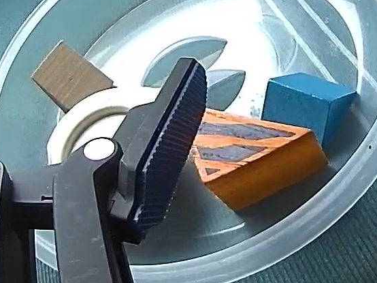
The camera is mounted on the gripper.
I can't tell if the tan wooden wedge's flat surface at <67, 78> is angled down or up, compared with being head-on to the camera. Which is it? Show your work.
Normal (right, down, forward): x=0.15, y=-0.19, z=-0.97
Result: up
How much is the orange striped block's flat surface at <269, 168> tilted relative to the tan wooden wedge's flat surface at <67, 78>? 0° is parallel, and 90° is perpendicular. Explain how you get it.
Normal (right, down, forward): x=0.22, y=0.73, z=-0.65
Other normal: x=0.15, y=-0.19, z=-0.97
Result: 58 deg
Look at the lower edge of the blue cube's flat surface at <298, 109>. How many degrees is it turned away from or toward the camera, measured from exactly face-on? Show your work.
Normal (right, down, forward): x=-0.64, y=0.12, z=-0.76
Result: 5 deg away
